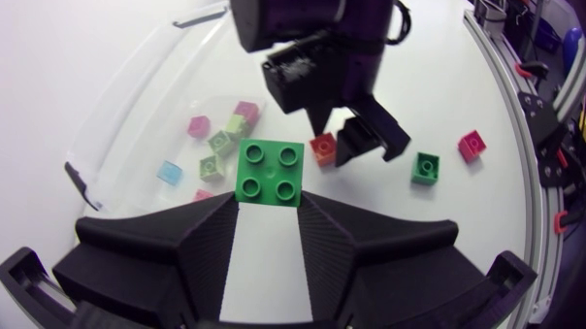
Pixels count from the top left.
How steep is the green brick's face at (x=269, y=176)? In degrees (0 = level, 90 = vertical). 25°
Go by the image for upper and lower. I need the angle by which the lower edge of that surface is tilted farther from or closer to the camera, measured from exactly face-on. 4° closer
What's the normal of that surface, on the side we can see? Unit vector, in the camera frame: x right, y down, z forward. [0.04, -0.12, -0.99]
